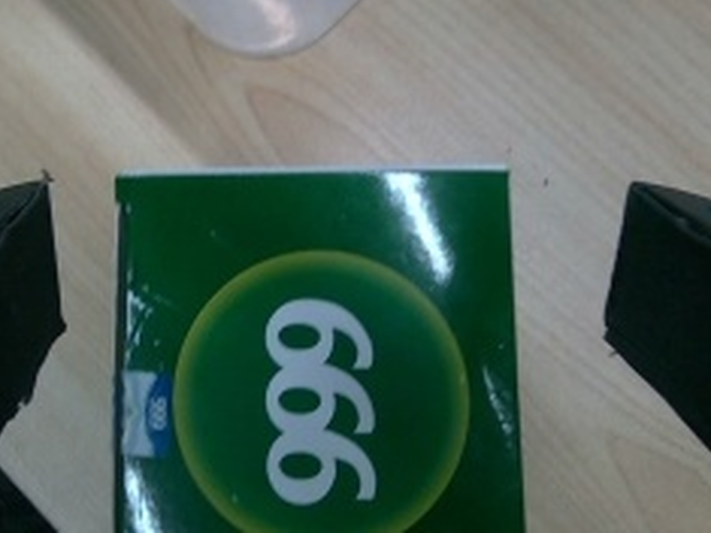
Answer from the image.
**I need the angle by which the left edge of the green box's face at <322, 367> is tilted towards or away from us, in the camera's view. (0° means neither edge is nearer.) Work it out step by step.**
Normal (right, down, forward): [0.08, 0.06, -0.99]
Result: 2° towards

